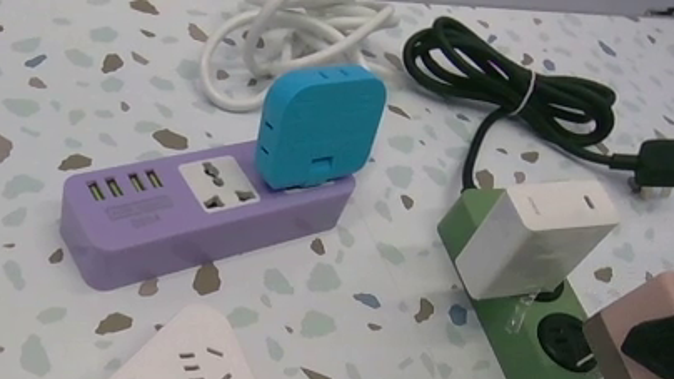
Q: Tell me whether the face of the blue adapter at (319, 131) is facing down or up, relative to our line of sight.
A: down
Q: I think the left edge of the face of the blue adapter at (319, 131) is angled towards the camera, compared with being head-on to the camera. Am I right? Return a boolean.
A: true
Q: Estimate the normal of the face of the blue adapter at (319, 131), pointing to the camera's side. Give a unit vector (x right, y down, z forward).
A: [0.56, 0.54, -0.63]
